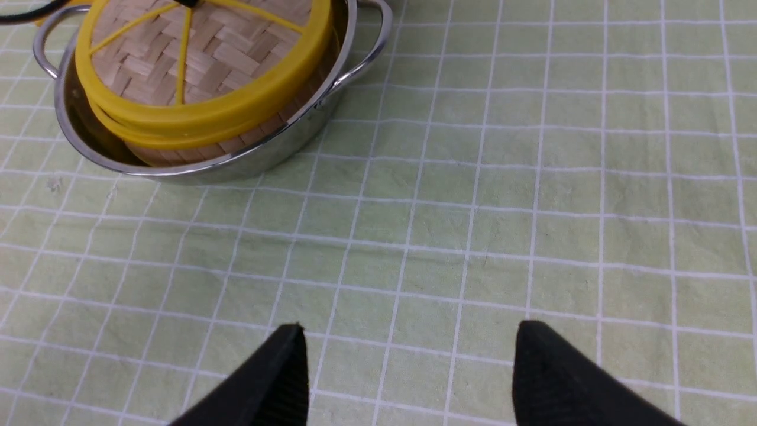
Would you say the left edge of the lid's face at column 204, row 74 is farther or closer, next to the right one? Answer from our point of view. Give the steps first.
Normal (right, down, forward): [-0.12, -0.34, -0.93]
Result: Farther.
